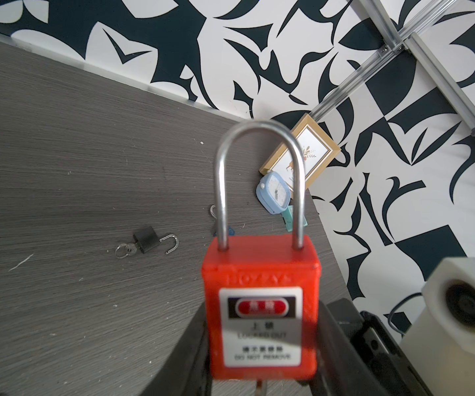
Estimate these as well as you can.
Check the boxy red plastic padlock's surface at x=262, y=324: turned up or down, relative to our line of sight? Down.
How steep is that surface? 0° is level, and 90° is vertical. 60 degrees.
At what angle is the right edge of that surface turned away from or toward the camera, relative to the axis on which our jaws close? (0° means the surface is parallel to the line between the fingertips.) 0 degrees.
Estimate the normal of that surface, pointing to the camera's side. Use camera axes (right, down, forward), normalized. x=-0.09, y=0.27, z=-0.96
